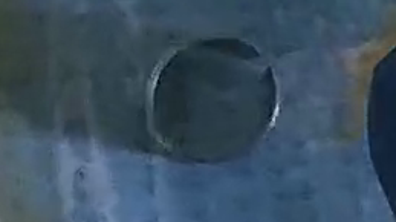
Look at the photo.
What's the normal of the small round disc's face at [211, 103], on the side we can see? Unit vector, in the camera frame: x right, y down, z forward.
[0.11, -0.07, -0.99]

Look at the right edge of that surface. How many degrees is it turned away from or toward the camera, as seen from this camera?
away by 7 deg

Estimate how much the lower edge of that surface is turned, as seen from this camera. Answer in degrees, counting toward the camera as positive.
5

